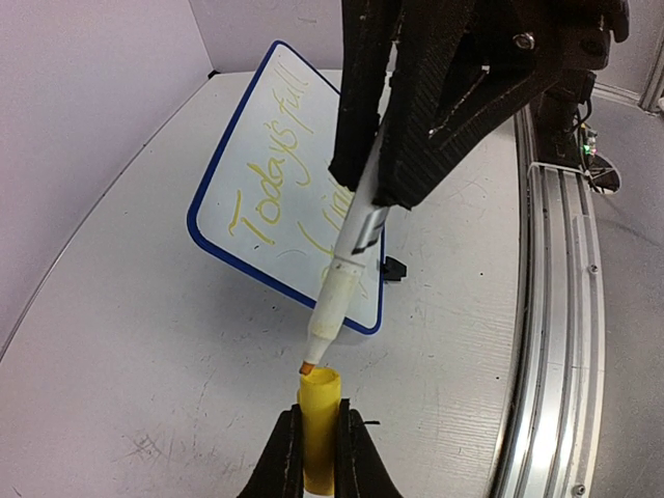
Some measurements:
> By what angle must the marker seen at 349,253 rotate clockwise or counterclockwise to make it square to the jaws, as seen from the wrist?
Turn it 18 deg counterclockwise.
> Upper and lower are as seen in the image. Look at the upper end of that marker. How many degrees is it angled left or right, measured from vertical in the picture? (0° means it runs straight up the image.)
17 deg right.
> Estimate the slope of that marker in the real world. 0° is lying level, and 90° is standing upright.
35 deg.
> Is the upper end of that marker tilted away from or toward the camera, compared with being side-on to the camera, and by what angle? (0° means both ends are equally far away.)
6 deg toward.
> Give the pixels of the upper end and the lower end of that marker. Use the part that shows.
387,128 and 309,376
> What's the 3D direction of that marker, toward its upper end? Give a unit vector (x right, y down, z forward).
(0.29, -0.95, -0.09)
